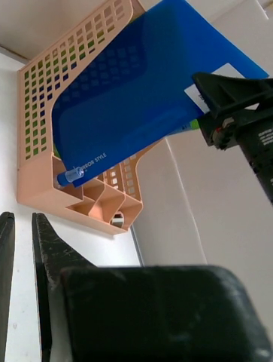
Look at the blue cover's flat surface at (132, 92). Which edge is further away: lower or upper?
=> the upper edge
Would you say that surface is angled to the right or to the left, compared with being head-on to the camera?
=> to the left
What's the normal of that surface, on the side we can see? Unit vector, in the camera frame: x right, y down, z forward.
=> [-0.32, -0.37, -0.88]
